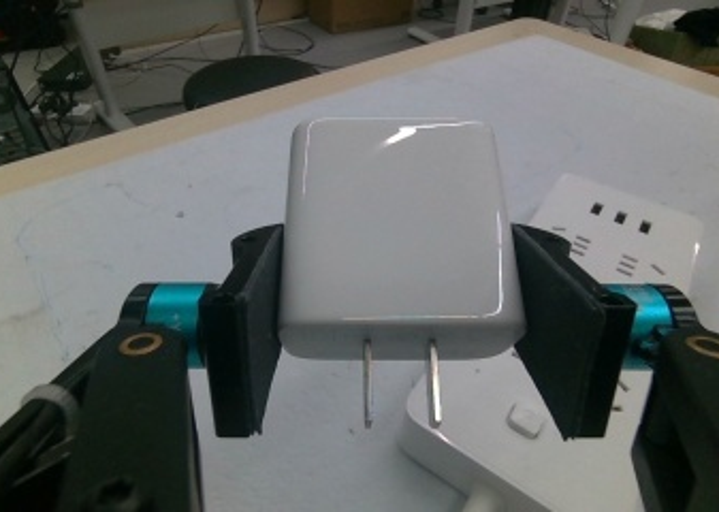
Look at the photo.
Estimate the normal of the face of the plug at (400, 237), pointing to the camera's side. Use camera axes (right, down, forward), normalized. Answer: [-0.01, -0.46, -0.89]
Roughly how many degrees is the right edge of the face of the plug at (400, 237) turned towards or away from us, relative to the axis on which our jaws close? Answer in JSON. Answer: {"direction": "towards", "degrees": 1}
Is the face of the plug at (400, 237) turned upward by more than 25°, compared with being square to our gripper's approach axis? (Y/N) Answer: Y
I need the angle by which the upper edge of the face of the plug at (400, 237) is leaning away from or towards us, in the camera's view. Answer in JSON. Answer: {"direction": "away", "degrees": 30}
